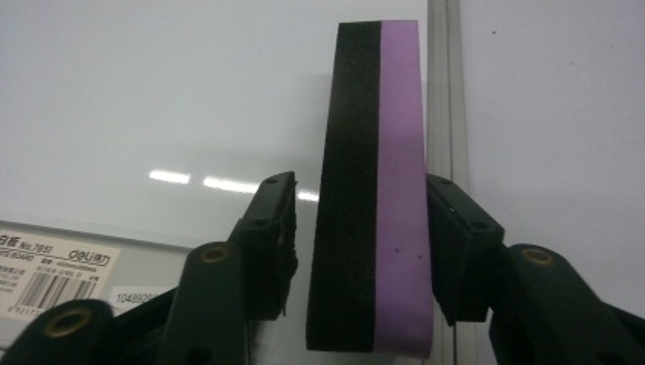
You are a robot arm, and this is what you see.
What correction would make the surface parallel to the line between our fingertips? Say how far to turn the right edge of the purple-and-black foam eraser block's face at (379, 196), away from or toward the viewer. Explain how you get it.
Normal (right, down, forward): [-0.04, -0.44, -0.90]
Line between the fingertips: [1.00, 0.01, 0.01]
Result: Turn it away from the viewer by 3°.
